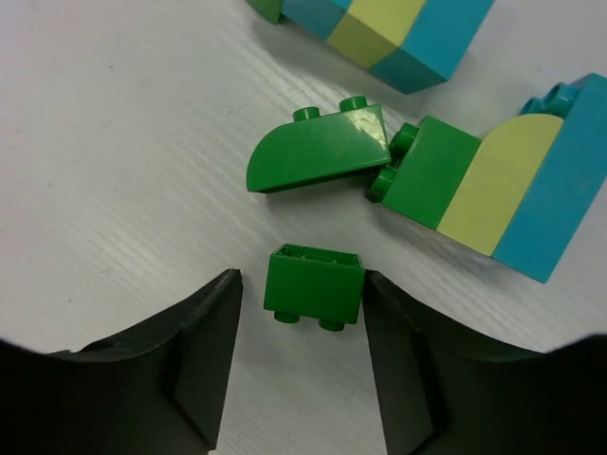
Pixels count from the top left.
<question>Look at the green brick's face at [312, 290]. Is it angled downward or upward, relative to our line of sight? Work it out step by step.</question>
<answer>Normal (right, down, forward): [-0.09, 0.08, -0.99]
Result: down</answer>
